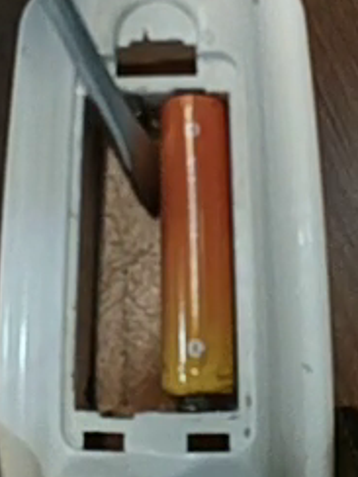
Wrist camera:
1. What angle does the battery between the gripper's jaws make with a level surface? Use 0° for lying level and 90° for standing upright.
6 deg
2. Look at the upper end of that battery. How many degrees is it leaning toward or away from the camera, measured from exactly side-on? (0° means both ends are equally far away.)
away by 10 deg
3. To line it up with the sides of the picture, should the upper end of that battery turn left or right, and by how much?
turn it right by 1 deg
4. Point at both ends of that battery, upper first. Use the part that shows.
<191, 94> and <199, 408>
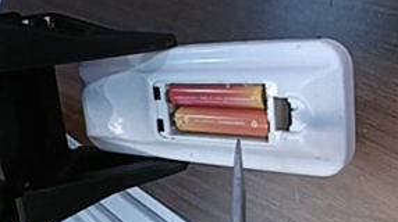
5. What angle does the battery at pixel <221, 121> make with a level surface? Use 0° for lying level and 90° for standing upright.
8 deg
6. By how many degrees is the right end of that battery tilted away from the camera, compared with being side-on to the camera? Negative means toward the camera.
-32
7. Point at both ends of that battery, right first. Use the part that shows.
<269, 125> and <174, 118>
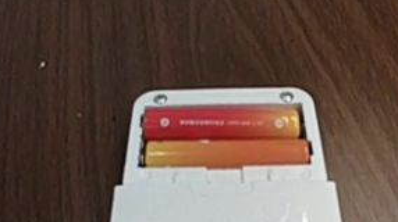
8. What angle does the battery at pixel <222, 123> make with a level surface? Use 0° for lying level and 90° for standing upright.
2 deg
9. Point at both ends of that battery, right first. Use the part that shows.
<301, 122> and <143, 125>
